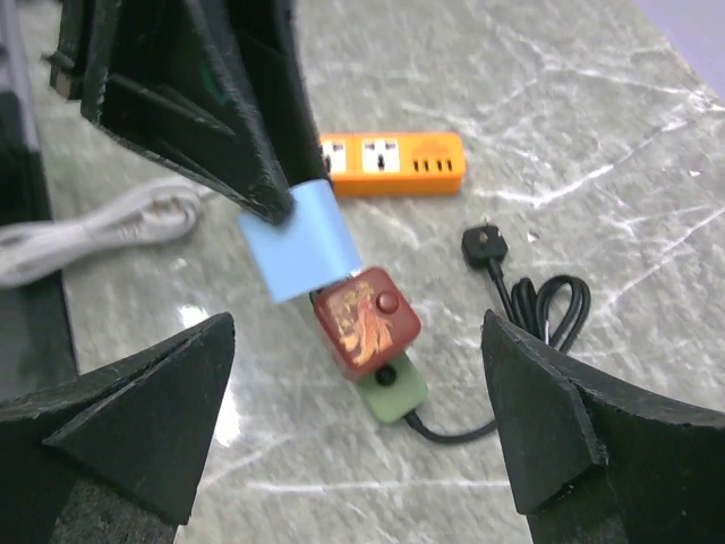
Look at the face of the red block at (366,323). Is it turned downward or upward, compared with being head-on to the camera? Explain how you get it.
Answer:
Normal (right, down, forward): x=0.07, y=-0.38, z=-0.92
Result: up
